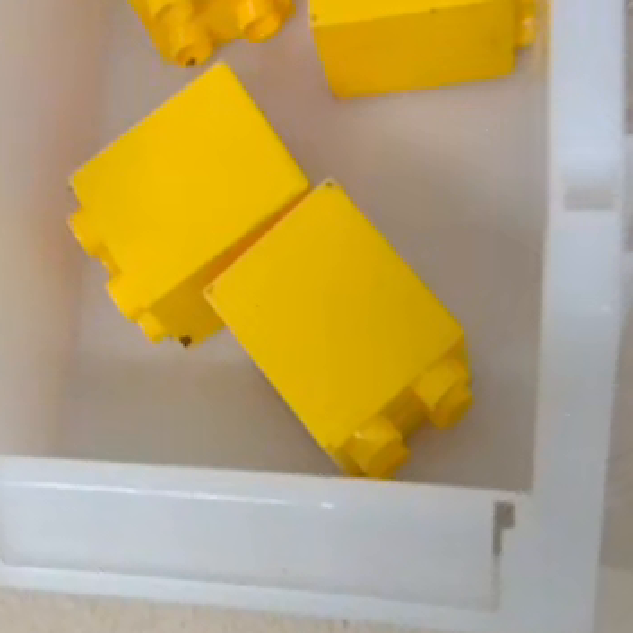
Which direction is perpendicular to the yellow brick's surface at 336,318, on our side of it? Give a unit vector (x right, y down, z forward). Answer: x=-0.15, y=-0.25, z=-0.96
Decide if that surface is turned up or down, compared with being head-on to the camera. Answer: Up
